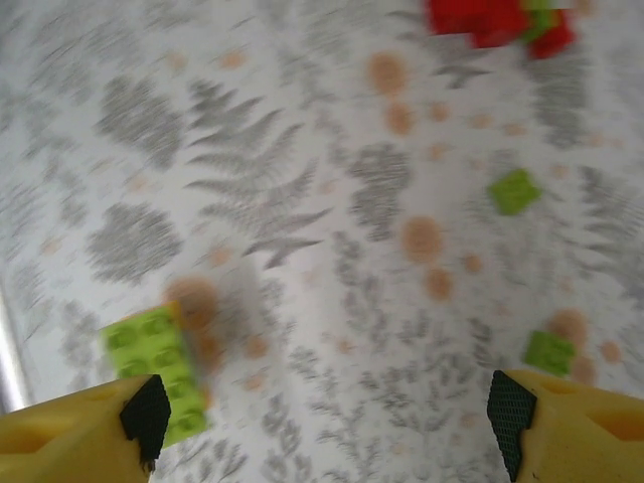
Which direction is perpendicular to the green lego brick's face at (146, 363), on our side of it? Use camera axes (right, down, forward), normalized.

[0.20, -0.17, -0.96]

